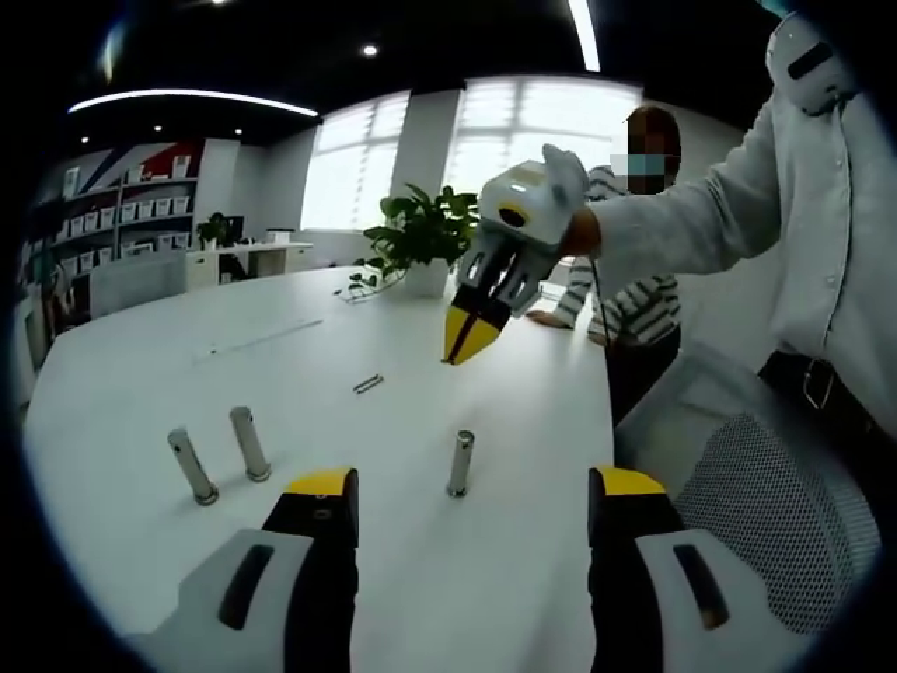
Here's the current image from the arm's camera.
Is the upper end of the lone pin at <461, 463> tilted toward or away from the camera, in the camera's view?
toward
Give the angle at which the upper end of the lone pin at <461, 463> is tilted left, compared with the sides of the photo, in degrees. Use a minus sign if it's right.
-10
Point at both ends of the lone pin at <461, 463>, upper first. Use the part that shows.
<467, 430> and <454, 497>
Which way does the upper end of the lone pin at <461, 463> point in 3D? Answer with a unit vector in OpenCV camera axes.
[0.12, -0.93, -0.34]
